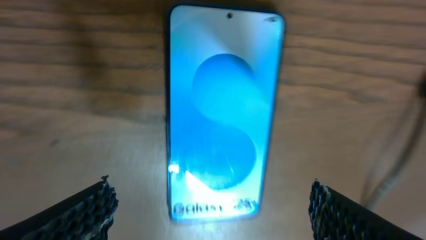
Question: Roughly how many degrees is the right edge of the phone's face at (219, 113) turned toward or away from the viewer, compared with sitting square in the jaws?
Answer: 12 degrees away

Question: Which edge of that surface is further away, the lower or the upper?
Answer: Lower

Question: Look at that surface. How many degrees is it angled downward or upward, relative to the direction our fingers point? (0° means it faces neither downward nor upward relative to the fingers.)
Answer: 7 degrees up

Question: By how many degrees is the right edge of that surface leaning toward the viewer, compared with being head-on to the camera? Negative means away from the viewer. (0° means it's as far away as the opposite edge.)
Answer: -14

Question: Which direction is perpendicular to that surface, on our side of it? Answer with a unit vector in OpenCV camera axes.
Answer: [0.20, 0.32, -0.93]

